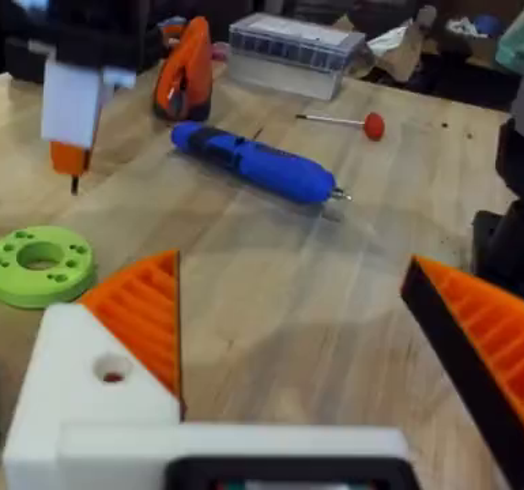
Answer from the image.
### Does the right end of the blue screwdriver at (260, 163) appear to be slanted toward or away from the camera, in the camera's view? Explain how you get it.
Ends: right (350, 199); left (173, 128)
Axis, left to right (right, down, forward): [0.85, 0.42, -0.32]
Result: toward

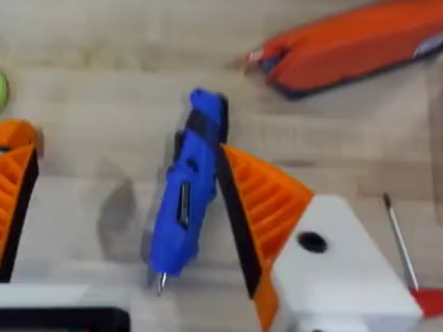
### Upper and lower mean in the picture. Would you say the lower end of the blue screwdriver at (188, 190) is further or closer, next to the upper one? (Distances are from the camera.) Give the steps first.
Ends: lower (161, 294); upper (213, 91)
Axis, upper to lower (right, down, forward): [-0.23, 0.94, -0.24]
Result: closer

